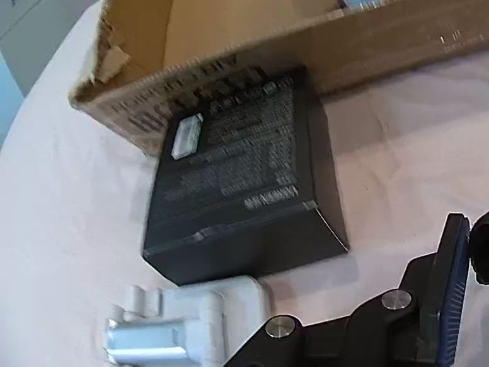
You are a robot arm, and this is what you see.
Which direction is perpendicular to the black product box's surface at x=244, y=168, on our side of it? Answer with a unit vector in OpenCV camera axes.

(-0.48, -0.58, -0.66)

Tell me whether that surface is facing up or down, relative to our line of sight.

Up.

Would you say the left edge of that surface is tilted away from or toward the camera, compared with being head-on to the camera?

Away from the camera.

